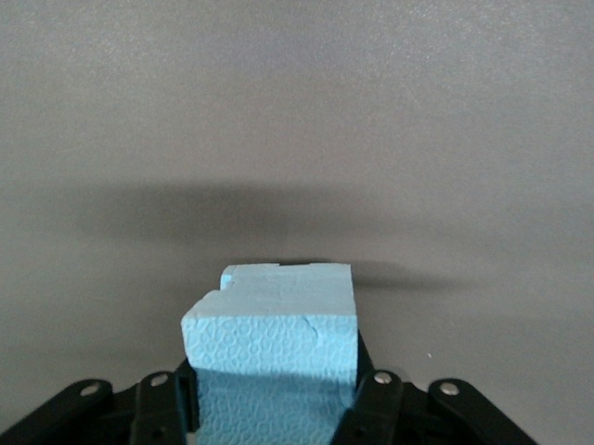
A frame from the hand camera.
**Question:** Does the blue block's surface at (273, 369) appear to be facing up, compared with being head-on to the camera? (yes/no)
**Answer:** No

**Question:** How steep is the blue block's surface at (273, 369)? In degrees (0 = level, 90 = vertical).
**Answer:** 3 degrees

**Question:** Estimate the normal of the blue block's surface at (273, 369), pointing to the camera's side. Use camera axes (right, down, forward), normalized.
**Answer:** [-0.06, 0.22, -0.97]

